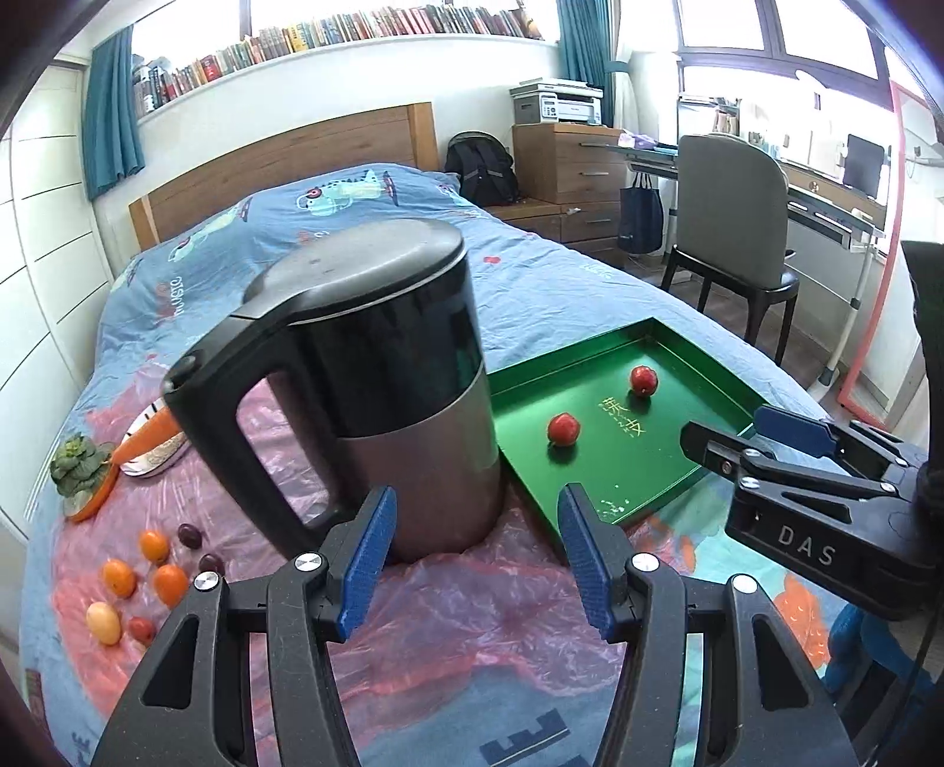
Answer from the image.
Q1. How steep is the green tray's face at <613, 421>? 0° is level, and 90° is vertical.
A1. 2 deg

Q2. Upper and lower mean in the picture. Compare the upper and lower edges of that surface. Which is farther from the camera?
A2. upper

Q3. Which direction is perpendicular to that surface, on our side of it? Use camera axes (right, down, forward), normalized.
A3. (-0.11, -0.76, -0.64)

